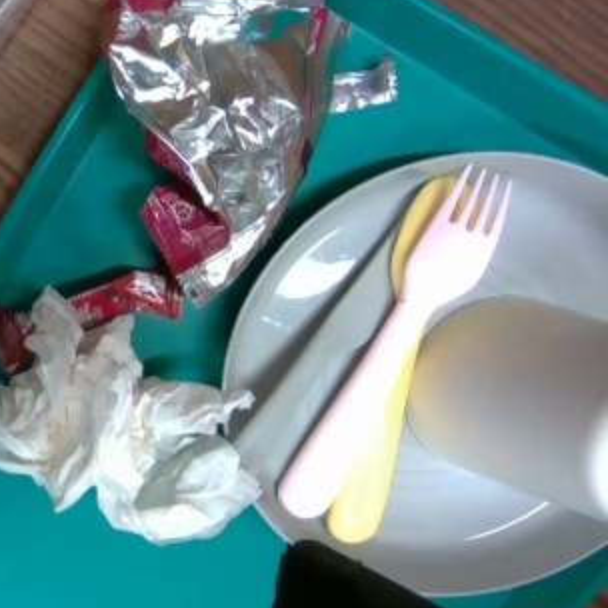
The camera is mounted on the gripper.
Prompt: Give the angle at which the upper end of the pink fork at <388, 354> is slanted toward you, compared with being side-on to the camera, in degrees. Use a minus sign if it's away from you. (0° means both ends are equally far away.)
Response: 4

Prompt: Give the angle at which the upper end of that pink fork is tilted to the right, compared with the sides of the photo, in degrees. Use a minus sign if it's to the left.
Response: 31

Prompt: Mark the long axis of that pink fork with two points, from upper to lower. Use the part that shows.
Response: <497, 174> and <292, 513>

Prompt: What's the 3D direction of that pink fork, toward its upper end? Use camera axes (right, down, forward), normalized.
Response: [0.44, -0.90, -0.05]

